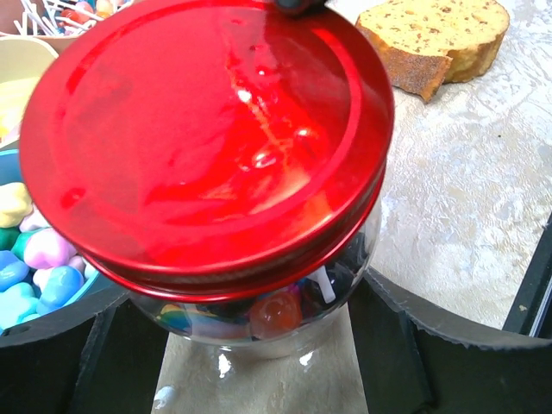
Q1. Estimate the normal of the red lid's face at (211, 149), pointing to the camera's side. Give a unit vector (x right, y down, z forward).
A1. [-0.04, -0.40, -0.91]

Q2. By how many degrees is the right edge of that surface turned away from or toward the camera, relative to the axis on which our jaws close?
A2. Toward the camera by 2°.

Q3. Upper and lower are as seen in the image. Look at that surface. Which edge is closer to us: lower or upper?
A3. The lower edge.

